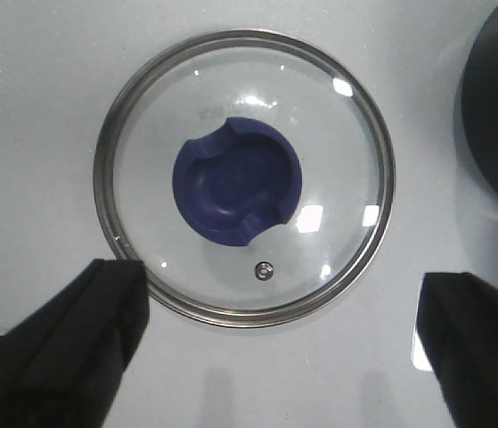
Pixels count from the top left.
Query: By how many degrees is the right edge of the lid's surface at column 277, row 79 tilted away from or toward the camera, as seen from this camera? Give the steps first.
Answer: Normal (right, down, forward): x=-0.09, y=0.07, z=-0.99
Result: 2 degrees toward.
